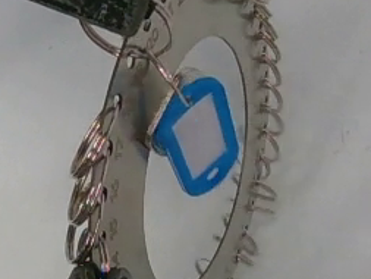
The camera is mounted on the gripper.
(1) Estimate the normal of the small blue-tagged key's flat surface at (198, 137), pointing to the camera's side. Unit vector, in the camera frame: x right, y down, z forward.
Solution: (0.70, 0.35, -0.62)
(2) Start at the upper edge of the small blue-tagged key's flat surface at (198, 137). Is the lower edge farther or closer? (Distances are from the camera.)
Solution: farther
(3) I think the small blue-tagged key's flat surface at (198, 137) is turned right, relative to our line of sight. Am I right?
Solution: yes
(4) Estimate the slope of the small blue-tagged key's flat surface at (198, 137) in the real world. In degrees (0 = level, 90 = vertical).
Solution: 69 deg
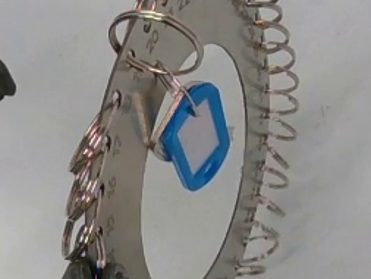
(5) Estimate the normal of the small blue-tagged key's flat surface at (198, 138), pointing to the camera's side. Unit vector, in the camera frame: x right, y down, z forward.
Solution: (0.78, 0.27, -0.56)
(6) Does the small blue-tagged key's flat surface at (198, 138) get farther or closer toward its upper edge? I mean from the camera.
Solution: closer
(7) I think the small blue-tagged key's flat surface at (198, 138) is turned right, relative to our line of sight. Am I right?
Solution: yes
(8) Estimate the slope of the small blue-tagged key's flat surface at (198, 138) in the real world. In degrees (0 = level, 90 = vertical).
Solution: 76 deg
